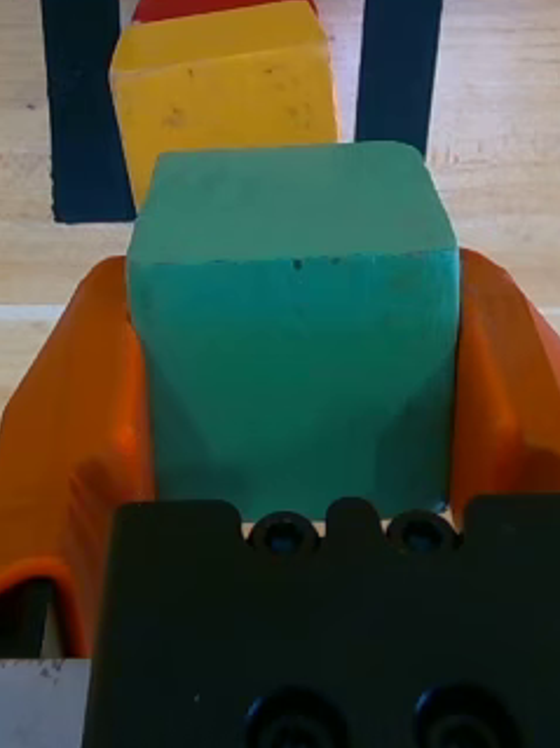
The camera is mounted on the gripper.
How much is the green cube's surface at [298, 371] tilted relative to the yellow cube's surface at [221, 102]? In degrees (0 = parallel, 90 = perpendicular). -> 2°
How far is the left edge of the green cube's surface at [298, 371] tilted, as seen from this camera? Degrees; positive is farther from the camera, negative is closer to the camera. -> -3
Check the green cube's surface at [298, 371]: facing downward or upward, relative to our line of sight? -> downward
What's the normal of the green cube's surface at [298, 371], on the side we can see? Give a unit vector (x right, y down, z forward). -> x=0.03, y=0.50, z=-0.87
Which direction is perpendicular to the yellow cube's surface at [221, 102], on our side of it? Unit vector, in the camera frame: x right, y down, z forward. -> x=0.05, y=0.52, z=-0.85
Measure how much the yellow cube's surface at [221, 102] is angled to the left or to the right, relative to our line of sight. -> 0°
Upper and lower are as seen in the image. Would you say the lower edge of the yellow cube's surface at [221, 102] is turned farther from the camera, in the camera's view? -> yep
